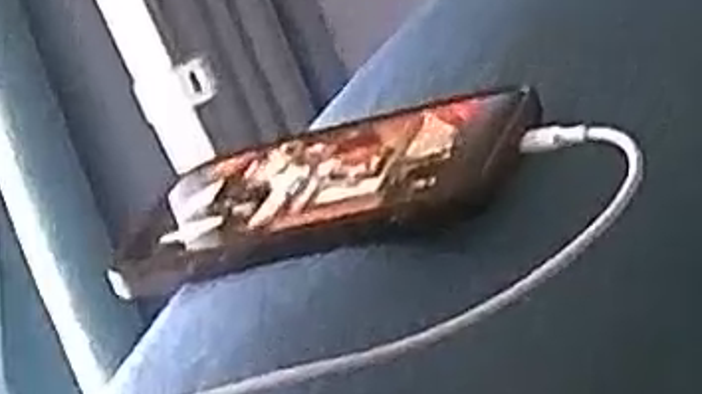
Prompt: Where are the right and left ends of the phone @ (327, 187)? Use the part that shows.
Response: (544, 130) and (115, 255)

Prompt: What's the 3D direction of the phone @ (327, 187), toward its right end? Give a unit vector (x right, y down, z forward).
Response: x=0.90, y=-0.21, z=-0.39

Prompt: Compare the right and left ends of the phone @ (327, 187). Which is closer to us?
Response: The right end.

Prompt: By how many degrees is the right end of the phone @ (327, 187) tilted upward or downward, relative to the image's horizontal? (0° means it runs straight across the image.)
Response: 16° upward.

